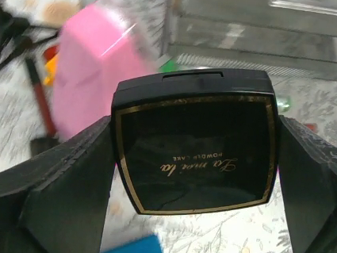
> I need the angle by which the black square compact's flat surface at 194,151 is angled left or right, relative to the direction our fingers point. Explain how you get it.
Normal (right, down, forward): [-0.04, 0.56, -0.82]
Fingers: [0.07, -0.84, 0.54]
Result: Right by 4°
